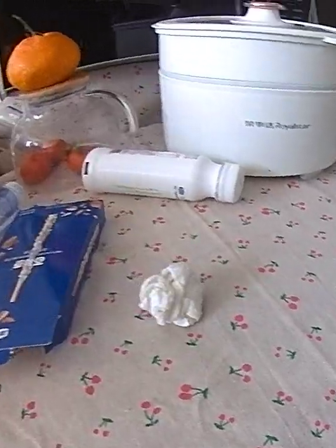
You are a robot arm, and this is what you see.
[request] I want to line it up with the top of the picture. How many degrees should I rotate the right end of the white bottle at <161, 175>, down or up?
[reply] turn it up by 5 degrees
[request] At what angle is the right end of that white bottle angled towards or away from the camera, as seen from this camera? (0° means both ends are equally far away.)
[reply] towards the camera by 21 degrees
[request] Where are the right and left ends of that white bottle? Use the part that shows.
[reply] <243, 185> and <80, 171>
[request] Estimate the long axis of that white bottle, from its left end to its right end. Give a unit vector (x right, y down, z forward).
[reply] x=0.94, y=0.15, z=-0.31
